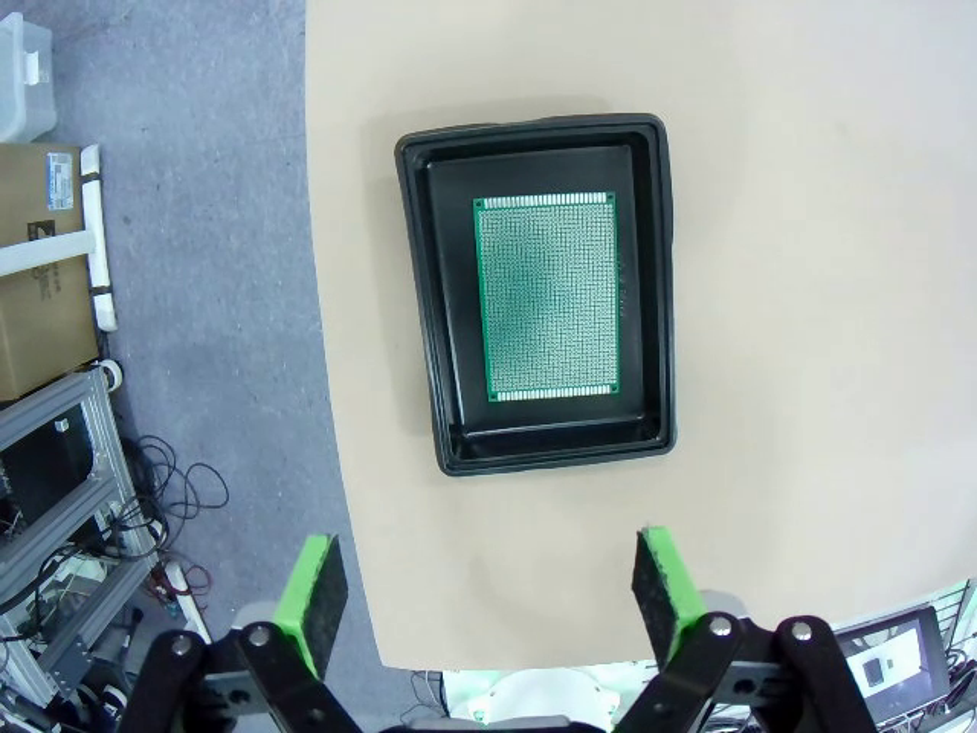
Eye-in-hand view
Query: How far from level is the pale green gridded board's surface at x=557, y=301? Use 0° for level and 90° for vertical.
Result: 0 degrees
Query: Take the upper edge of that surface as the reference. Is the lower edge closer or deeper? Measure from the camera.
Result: deeper
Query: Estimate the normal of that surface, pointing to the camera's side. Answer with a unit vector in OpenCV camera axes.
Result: (-0.02, 0.30, -0.95)
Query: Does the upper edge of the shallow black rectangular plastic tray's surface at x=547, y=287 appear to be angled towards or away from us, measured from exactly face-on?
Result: towards us
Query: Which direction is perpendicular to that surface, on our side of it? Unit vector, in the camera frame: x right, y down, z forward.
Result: (-0.02, 0.30, -0.95)
